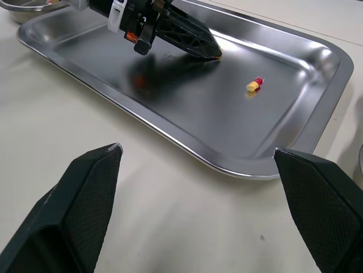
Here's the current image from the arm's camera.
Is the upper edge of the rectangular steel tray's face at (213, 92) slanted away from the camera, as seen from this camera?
yes
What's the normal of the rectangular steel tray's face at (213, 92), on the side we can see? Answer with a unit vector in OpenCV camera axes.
x=0.02, y=-0.65, z=-0.76
